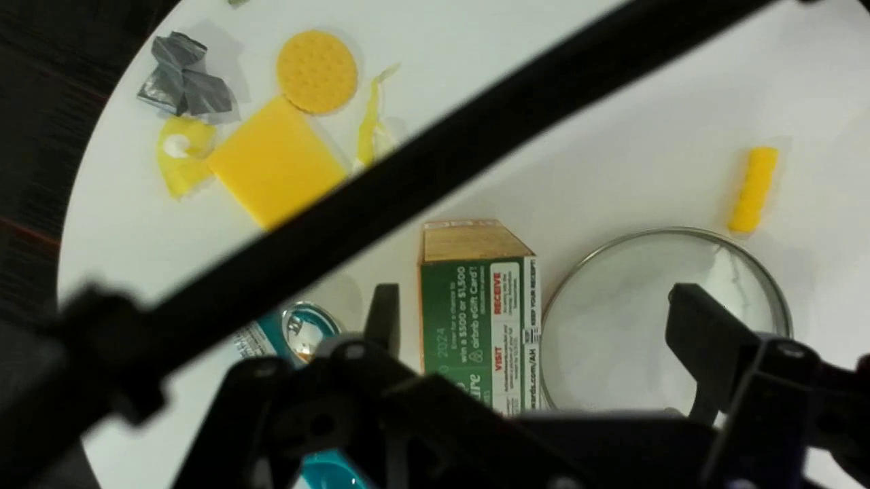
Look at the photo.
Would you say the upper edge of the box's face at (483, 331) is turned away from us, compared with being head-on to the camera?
Nope.
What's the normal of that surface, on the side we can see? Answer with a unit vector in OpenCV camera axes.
(0.03, 0.15, -0.99)
